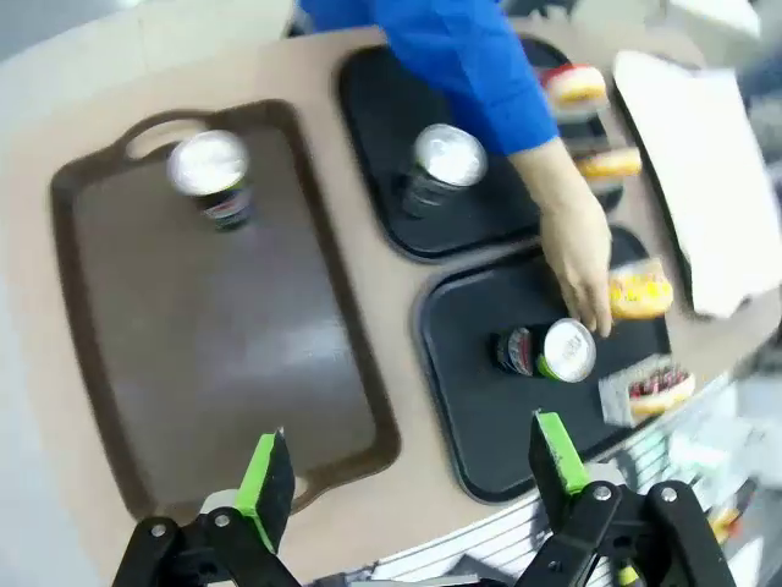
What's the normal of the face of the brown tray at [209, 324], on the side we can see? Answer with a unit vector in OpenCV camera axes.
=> (0.22, -0.11, -0.97)
